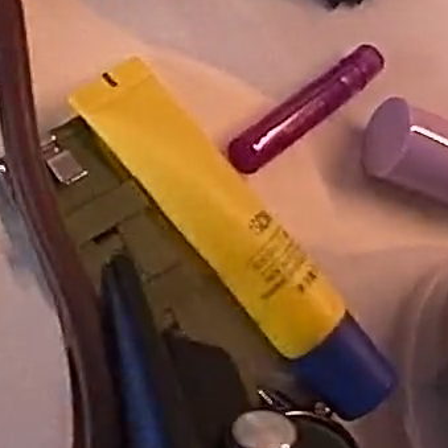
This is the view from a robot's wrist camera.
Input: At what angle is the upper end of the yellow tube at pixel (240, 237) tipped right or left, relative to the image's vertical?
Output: Left by 39°.
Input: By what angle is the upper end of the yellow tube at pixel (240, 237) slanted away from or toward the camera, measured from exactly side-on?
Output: Toward the camera by 4°.
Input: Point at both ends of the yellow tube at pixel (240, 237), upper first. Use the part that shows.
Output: (100, 69) and (374, 406)
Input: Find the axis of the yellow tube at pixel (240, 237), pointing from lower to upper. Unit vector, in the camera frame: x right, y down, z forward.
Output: [-0.64, -0.77, -0.03]
